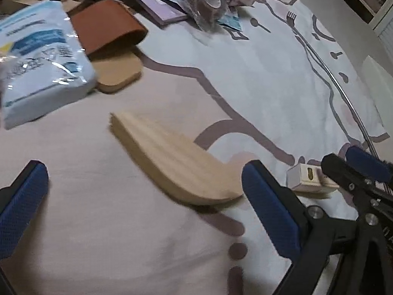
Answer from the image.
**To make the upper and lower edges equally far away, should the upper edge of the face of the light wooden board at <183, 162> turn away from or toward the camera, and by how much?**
turn it toward the camera by 25 degrees

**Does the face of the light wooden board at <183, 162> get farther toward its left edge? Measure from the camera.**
no

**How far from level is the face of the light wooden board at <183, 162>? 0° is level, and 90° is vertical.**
4 degrees

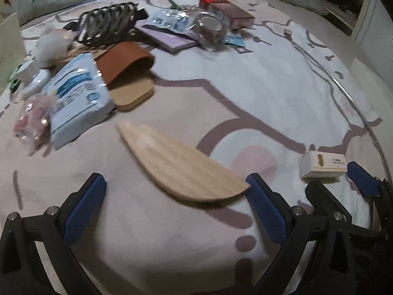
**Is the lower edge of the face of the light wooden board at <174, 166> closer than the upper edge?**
yes

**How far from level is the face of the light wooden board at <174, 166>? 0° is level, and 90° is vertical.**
2 degrees

